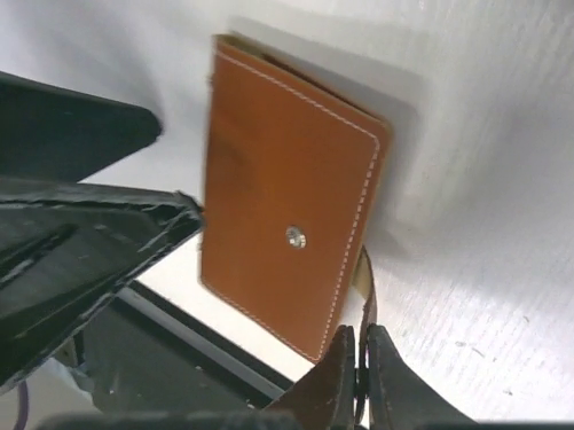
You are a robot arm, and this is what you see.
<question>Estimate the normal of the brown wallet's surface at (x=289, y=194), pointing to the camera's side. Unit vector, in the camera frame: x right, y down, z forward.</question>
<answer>(-0.61, 0.32, -0.73)</answer>
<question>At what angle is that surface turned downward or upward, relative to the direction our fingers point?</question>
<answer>Up by 22°.</answer>
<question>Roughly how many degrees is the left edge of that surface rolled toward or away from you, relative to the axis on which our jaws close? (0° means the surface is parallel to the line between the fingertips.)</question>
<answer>Away by 28°.</answer>
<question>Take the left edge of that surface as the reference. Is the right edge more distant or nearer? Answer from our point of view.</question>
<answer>Nearer.</answer>
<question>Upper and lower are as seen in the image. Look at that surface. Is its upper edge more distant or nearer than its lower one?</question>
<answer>Nearer.</answer>
